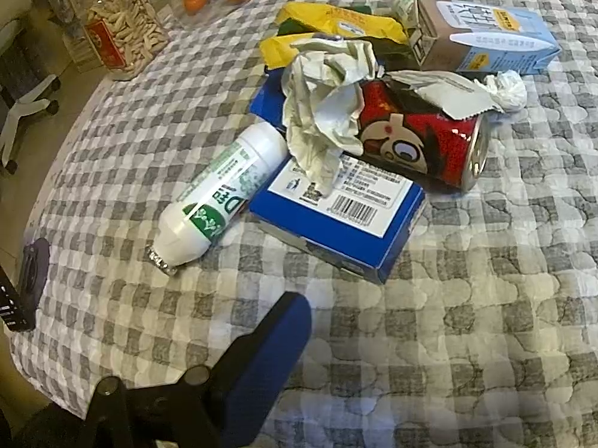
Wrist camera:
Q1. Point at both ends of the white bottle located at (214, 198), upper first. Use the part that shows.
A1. (280, 133) and (155, 267)

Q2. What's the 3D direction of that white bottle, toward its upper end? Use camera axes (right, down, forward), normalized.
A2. [0.69, -0.72, 0.11]

